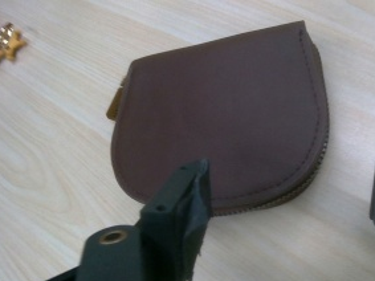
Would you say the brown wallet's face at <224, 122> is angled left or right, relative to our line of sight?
Left
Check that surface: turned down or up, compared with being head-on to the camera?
Up
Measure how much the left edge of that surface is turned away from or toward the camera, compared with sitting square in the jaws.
16 degrees away from the camera
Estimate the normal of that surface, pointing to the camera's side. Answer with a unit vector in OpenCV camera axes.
x=-0.49, y=-0.32, z=-0.81
